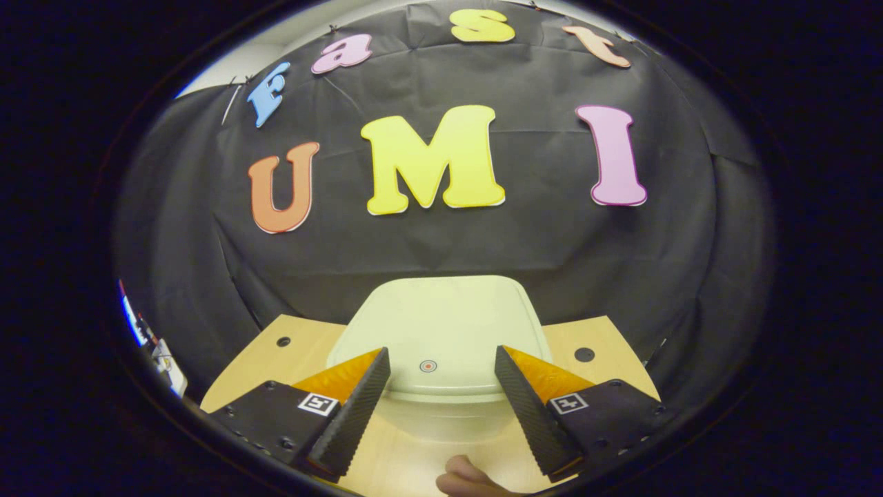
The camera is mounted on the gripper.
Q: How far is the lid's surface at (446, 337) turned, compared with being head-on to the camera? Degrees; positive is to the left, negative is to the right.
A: 6
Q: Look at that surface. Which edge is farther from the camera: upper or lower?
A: The upper edge
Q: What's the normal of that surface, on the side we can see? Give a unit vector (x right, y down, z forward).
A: [-0.09, -0.93, -0.36]
